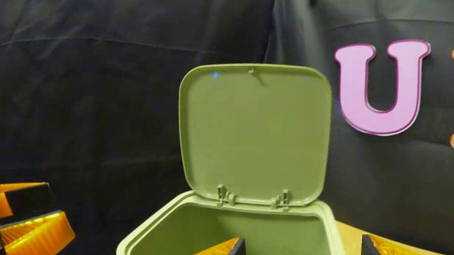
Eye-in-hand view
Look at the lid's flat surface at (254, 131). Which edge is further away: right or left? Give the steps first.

Normal (right, down, forward): (-0.34, 0.15, -0.93)
Result: Left

